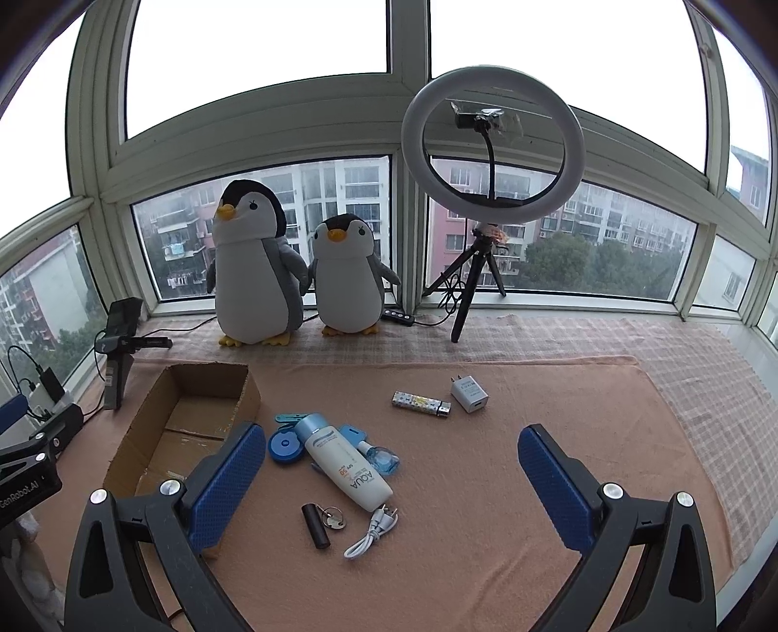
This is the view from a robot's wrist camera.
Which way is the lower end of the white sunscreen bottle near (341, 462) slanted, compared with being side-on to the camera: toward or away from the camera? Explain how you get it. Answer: Ends: lower (382, 504); upper (303, 417)
Axis, upper to lower (right, down, forward): (0.69, 0.46, -0.57)
Result: Toward the camera.
